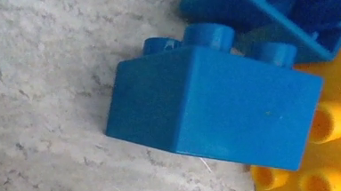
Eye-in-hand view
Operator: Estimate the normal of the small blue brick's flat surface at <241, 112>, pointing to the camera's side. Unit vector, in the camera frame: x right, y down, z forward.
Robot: [0.54, 0.03, -0.84]
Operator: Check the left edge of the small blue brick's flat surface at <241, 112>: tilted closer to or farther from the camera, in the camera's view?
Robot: Closer.
